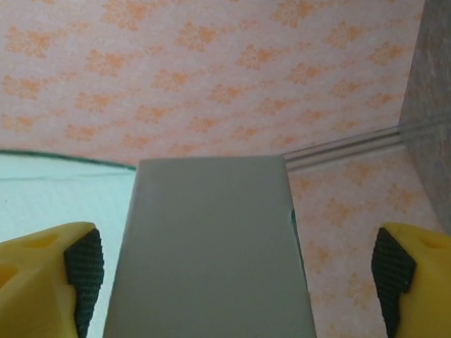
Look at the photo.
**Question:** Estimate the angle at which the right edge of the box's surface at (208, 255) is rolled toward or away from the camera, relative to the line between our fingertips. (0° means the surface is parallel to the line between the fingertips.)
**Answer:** 0°

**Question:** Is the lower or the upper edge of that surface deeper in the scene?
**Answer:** Upper

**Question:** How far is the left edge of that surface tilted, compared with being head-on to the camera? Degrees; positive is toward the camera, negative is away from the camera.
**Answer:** -4

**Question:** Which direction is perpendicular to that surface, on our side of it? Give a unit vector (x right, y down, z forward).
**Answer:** (-0.03, -0.65, -0.76)

